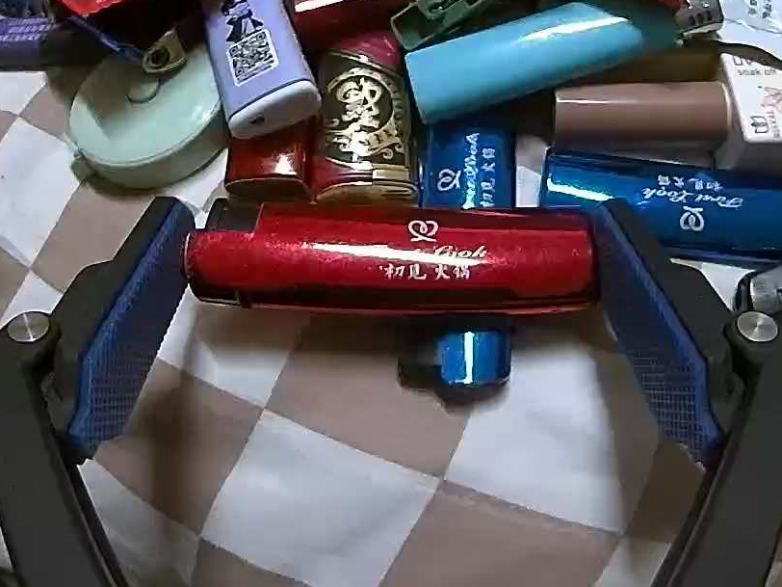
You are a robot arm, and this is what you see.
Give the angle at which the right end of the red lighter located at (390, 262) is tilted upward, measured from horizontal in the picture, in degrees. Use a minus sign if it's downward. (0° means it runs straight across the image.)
-1
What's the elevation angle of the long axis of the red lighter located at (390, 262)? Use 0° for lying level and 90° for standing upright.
9°
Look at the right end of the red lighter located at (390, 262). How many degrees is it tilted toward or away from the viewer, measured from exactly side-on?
0°
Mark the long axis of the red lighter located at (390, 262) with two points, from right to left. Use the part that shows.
(595, 255) and (185, 251)
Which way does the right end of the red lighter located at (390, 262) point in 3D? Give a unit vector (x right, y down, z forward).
x=1.00, y=0.01, z=0.00
